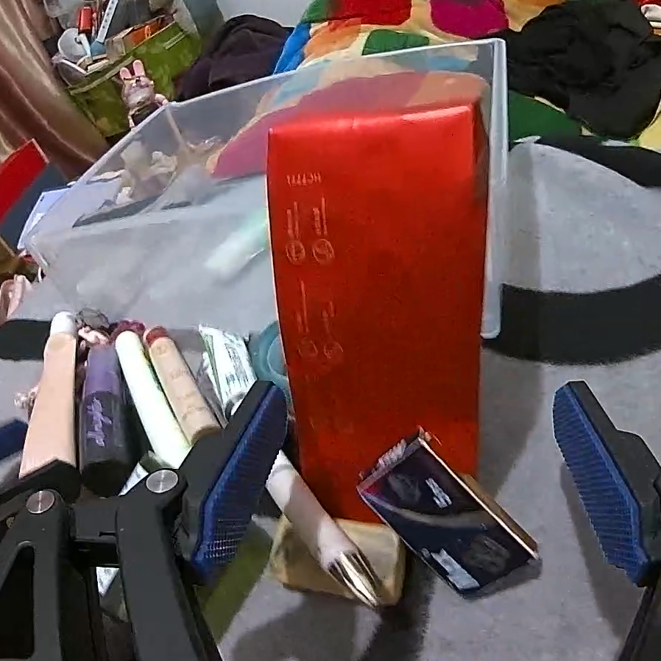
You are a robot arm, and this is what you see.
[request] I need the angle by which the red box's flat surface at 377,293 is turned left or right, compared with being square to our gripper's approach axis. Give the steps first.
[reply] Normal (right, down, forward): x=-0.37, y=0.34, z=-0.86
Fingers: x=0.17, y=-0.37, z=0.91
Result: 11 deg left
